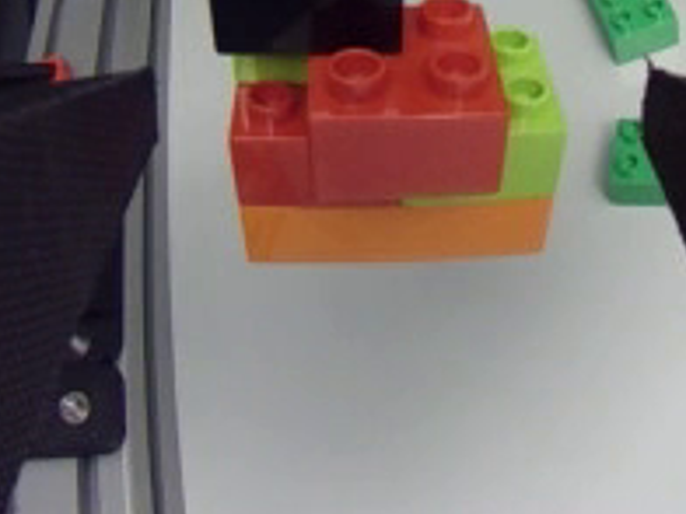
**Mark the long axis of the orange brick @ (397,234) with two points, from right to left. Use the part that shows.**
(552,228) and (243,231)

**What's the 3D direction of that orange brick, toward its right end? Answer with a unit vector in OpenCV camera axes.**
(0.99, 0.00, -0.15)

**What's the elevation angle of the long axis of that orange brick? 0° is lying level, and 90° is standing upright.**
13°

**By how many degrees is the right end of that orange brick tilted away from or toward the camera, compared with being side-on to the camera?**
toward the camera by 5°

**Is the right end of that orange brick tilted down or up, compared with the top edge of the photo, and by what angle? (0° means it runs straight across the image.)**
up by 1°

